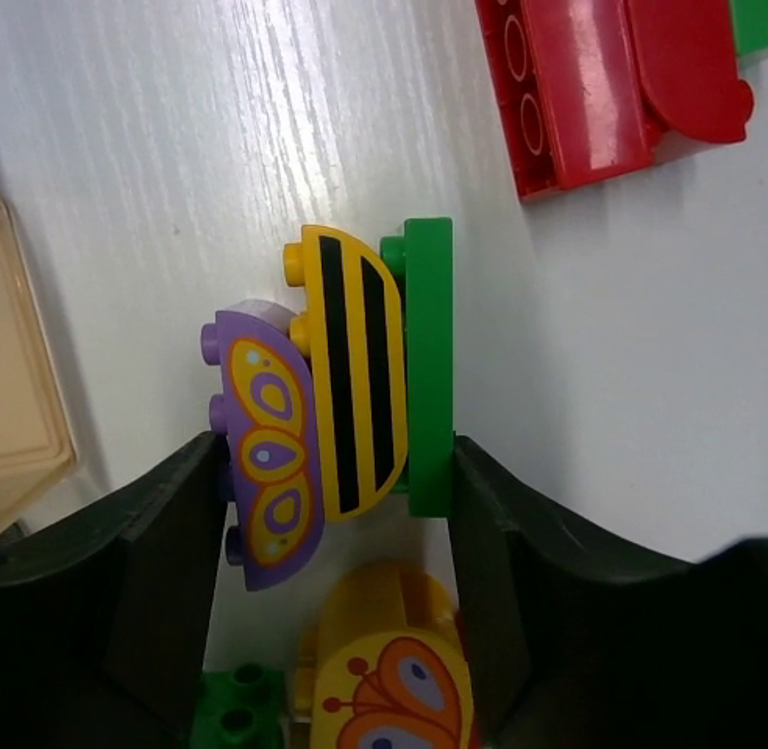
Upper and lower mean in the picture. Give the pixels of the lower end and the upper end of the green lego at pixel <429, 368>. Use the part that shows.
<432, 517> and <426, 218>
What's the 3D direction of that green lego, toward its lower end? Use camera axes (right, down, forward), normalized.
x=0.03, y=0.98, z=0.21
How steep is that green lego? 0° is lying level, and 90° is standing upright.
1°
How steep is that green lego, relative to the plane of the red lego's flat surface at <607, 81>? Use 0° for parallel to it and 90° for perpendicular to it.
0°
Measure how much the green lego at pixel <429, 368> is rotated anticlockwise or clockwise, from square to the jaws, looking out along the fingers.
anticlockwise by 2°
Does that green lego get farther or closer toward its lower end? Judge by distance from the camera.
farther
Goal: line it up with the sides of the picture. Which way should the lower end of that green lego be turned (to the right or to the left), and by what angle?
turn it to the left by 1°
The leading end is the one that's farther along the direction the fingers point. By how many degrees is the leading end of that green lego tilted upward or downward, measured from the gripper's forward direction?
upward by 52°
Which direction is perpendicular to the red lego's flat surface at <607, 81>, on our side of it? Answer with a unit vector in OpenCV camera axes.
x=0.03, y=0.21, z=-0.98
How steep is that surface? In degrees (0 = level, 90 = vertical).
2°
